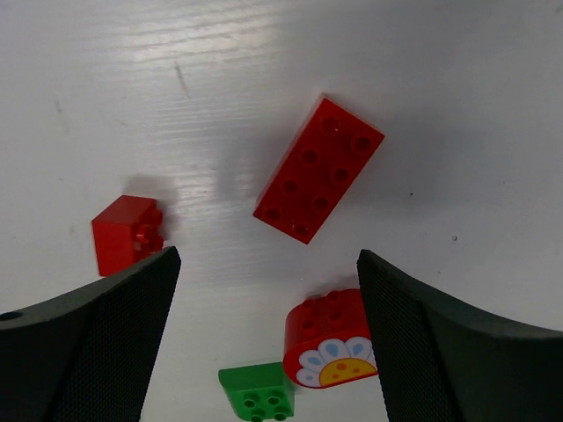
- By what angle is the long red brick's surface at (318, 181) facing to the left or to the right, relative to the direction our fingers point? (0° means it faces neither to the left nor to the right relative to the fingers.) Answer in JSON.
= {"direction": "left", "degrees": 2}
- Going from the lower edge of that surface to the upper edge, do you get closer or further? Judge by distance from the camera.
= Closer
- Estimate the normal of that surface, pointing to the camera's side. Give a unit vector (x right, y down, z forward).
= (-0.04, 0.45, -0.89)
